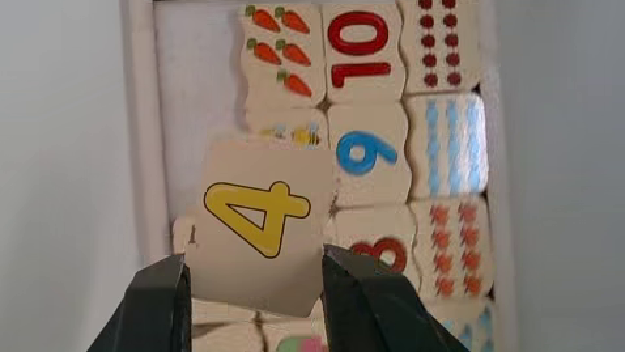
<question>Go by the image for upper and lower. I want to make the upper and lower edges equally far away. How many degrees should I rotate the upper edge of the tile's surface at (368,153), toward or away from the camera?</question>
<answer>Turn it 6° toward the camera</answer>
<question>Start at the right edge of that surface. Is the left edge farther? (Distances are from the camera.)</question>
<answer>No</answer>
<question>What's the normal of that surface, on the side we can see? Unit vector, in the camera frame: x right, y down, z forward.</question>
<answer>[0.26, -0.06, -0.96]</answer>
